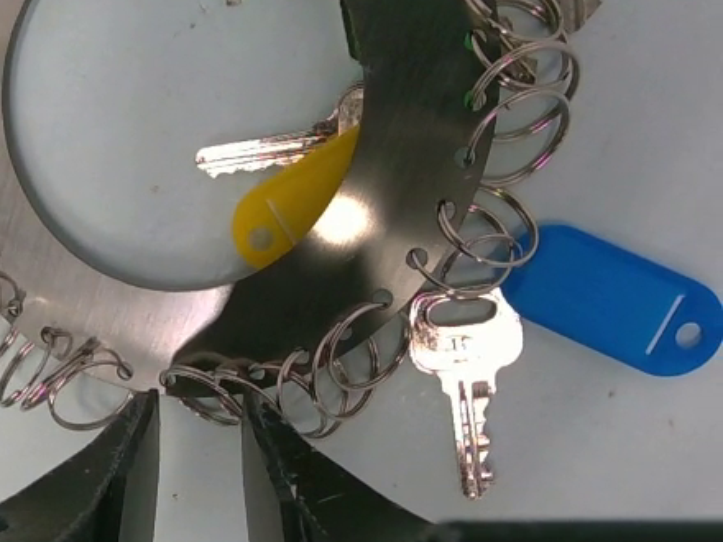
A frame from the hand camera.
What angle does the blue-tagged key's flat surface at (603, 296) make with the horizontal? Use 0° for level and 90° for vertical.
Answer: 2 degrees.
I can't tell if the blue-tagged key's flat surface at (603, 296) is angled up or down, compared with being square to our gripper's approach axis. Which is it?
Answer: Up.
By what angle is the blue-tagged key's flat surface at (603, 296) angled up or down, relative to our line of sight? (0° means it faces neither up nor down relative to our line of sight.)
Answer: 7 degrees down.
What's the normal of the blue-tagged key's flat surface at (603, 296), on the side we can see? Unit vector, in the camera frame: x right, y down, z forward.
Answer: [0.00, 0.07, -1.00]
